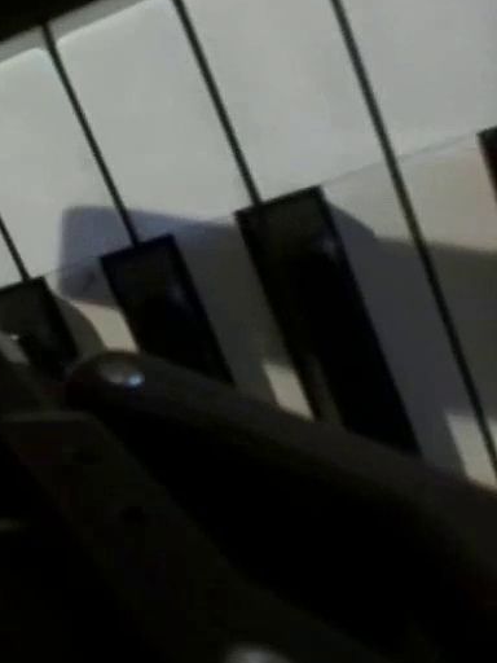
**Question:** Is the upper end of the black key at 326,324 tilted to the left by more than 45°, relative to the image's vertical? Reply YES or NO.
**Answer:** NO

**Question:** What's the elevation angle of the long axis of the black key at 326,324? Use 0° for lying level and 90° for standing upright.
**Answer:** 1°

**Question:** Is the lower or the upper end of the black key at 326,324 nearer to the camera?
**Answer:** the upper end

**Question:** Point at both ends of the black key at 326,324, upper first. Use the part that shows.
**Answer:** 274,199 and 382,459

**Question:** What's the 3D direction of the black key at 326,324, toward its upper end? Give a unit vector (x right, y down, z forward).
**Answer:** [-0.28, -0.82, -0.50]

